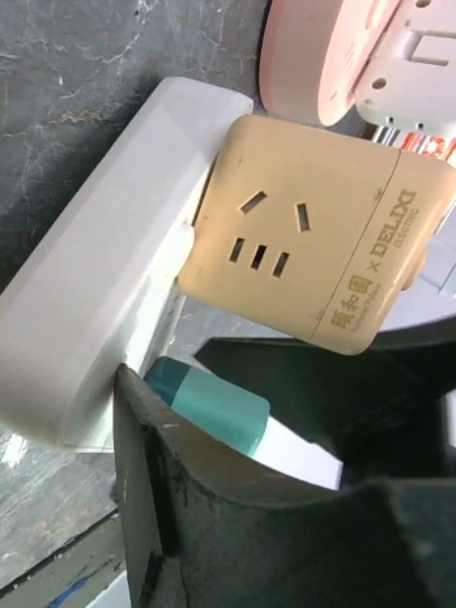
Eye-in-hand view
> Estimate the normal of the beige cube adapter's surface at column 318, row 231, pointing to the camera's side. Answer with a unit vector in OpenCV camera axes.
[-0.16, 0.20, -0.97]
